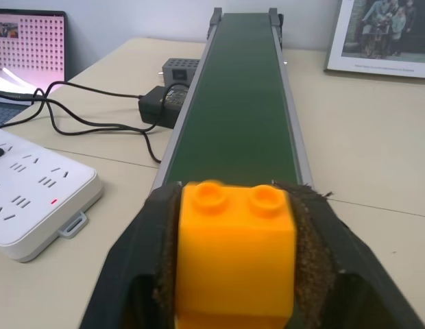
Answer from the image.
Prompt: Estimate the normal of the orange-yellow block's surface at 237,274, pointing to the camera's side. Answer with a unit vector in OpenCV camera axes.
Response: [0.03, 0.13, -0.99]

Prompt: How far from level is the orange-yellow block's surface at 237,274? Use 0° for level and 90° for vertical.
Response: 56°

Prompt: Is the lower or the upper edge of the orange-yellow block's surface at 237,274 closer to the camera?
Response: Upper

